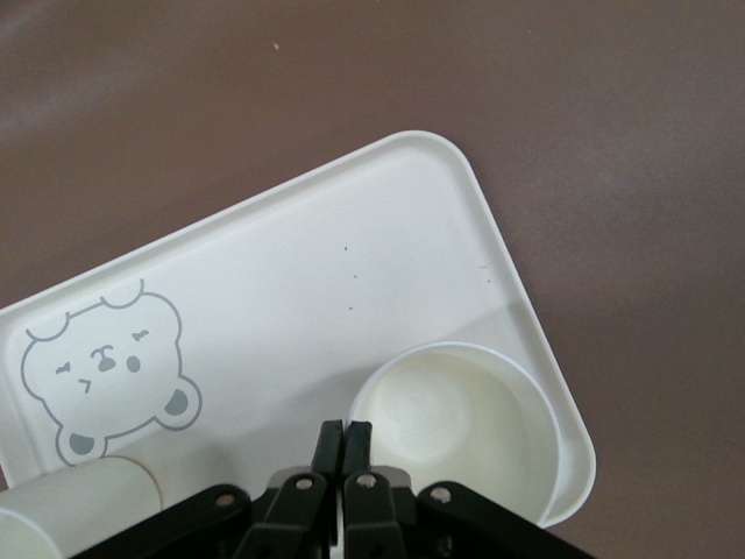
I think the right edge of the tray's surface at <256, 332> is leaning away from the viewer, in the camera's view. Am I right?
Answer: no
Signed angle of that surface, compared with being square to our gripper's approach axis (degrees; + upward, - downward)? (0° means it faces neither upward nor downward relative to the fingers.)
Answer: 9
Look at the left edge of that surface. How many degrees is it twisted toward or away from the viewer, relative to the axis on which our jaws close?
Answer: away by 5°
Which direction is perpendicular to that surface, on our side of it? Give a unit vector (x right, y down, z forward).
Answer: x=-0.09, y=-0.04, z=-1.00
